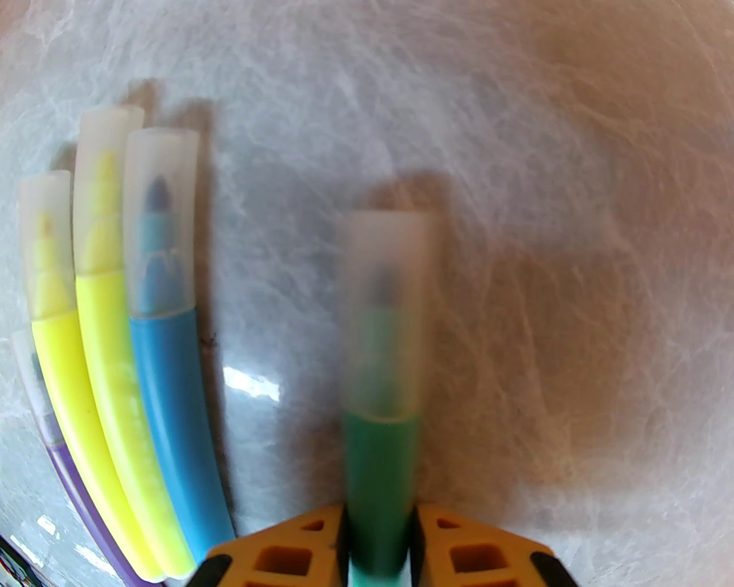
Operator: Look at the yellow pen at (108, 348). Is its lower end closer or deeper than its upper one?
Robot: Deeper.
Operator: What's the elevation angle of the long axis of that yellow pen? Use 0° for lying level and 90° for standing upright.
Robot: 2°.
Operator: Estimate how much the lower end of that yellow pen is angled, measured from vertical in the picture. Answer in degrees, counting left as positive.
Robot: -9
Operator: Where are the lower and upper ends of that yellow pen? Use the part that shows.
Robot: (184, 577) and (105, 107)
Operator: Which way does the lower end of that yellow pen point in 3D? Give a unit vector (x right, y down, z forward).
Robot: (-0.01, 0.98, 0.18)
